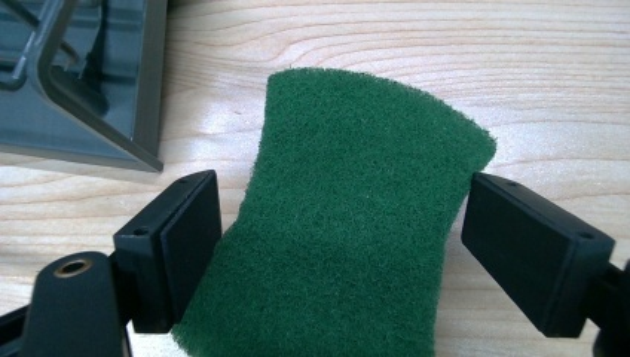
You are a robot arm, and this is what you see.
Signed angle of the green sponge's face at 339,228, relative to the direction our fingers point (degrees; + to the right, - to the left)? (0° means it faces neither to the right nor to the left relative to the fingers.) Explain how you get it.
Normal (right, down, forward): (-0.04, -0.28, -0.96)
Fingers: (-0.01, -0.31, 0.95)
Result: -3
